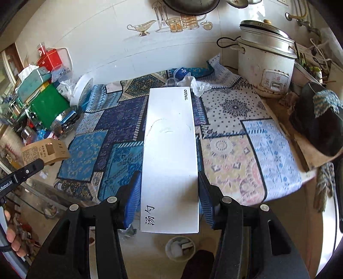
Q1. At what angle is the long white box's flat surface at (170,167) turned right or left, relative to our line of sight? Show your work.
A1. Normal (right, down, forward): (-0.03, -0.37, -0.93)
Result: Left by 2 degrees.

